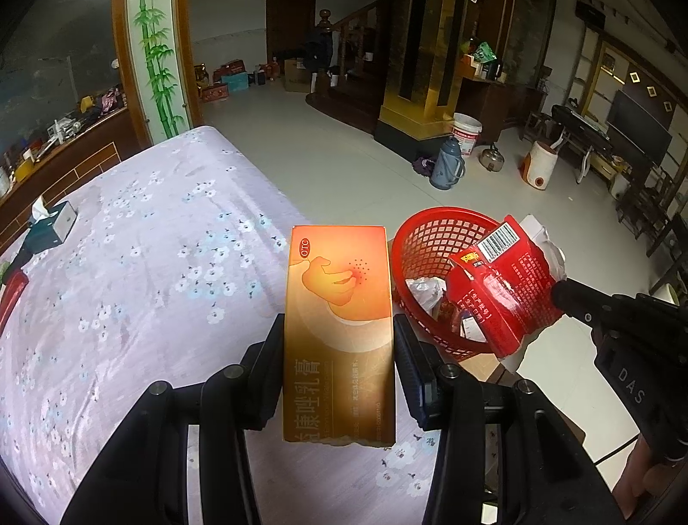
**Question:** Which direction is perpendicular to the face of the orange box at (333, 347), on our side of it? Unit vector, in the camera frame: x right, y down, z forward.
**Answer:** x=0.07, y=-0.45, z=-0.89

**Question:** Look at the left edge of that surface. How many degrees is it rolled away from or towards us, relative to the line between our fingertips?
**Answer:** towards us by 3 degrees

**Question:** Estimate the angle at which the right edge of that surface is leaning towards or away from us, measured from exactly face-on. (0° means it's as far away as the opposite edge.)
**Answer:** away from us by 2 degrees

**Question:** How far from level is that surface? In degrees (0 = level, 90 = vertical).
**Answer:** 13 degrees

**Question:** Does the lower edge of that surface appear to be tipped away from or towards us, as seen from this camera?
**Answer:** towards us

